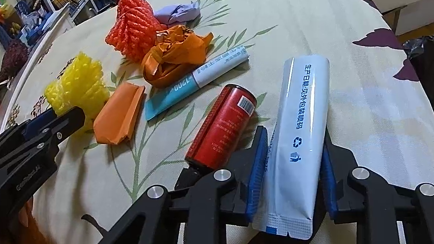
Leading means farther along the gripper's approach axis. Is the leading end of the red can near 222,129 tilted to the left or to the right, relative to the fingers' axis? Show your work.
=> Ends: upper 245,89; lower 199,169
Axis, lower to upper (right, down, forward): [0.50, -0.82, 0.28]
Fingers: [0.30, -0.44, 0.85]
Result: To the right
